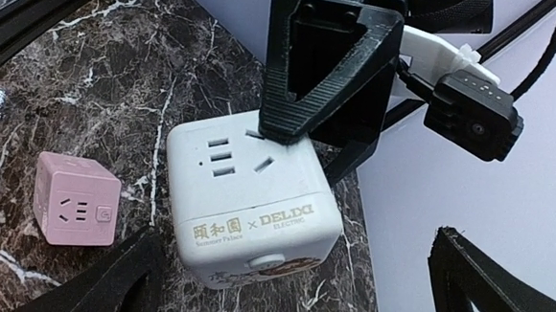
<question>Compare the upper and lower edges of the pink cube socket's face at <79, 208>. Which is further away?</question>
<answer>Lower.</answer>
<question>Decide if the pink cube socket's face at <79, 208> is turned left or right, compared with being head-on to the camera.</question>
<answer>Right.</answer>
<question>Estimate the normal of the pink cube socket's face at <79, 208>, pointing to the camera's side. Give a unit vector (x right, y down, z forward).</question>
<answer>[0.76, 0.19, -0.61]</answer>
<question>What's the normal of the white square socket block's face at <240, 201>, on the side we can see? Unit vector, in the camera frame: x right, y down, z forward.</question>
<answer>[-0.02, -0.50, -0.86]</answer>
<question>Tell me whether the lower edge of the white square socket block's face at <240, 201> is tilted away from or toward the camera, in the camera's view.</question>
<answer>Toward.</answer>
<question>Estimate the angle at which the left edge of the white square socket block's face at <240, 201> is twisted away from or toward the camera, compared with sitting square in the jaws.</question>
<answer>Toward by 2 degrees.</answer>
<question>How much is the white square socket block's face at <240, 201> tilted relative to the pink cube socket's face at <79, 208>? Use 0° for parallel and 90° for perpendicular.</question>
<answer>65 degrees.</answer>
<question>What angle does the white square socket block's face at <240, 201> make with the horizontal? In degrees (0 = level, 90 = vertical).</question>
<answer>49 degrees.</answer>
